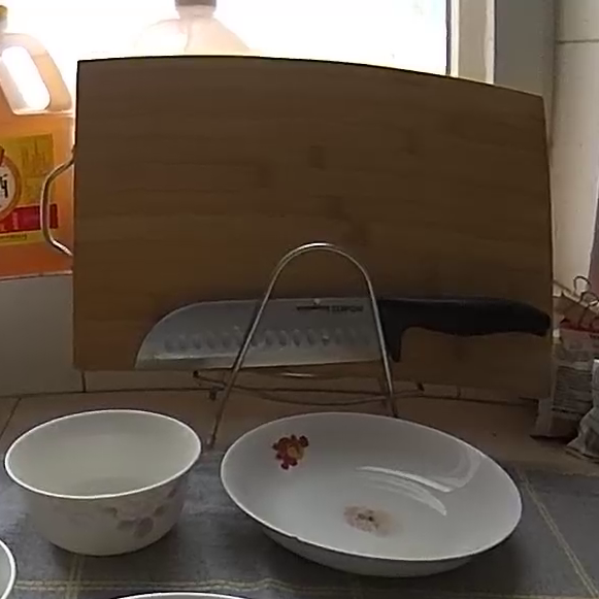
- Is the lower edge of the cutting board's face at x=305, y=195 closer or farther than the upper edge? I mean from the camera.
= closer
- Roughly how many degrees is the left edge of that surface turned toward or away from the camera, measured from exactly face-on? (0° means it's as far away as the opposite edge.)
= 7° toward the camera
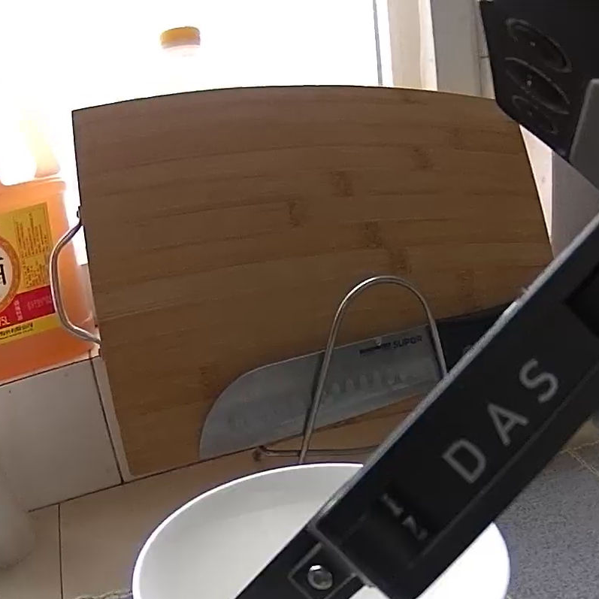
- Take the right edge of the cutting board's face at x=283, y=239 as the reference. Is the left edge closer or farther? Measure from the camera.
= closer
